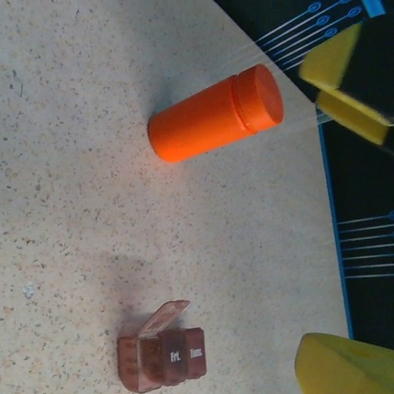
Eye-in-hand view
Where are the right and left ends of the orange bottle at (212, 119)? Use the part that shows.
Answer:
(278, 89) and (152, 147)
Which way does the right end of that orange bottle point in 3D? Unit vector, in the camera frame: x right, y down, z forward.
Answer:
[0.81, -0.25, -0.53]
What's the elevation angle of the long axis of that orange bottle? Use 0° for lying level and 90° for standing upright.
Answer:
89°
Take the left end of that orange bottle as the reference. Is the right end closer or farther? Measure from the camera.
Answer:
Closer
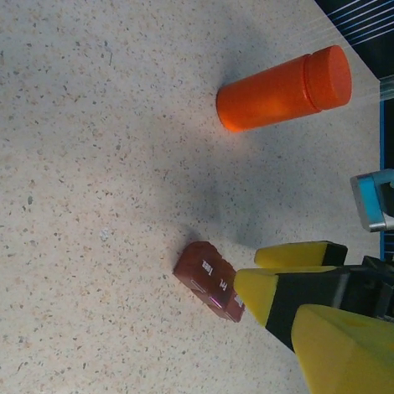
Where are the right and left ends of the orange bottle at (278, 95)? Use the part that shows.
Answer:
(350, 71) and (218, 115)
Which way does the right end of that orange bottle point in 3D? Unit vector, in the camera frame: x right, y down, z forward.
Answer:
[0.75, -0.08, -0.65]
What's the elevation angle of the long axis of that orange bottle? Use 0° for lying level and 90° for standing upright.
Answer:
89°
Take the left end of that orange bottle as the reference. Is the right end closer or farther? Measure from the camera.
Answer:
Closer
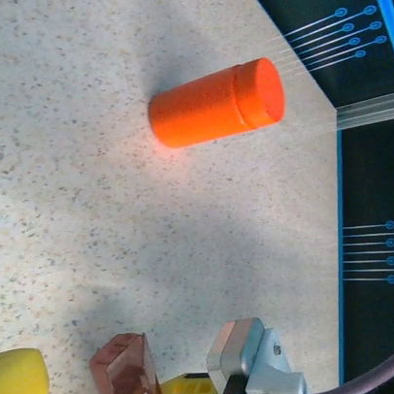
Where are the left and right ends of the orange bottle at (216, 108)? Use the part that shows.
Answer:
(152, 128) and (282, 87)
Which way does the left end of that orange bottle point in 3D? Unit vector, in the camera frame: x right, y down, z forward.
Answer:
[-0.80, 0.14, 0.59]
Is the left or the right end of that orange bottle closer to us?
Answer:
Right
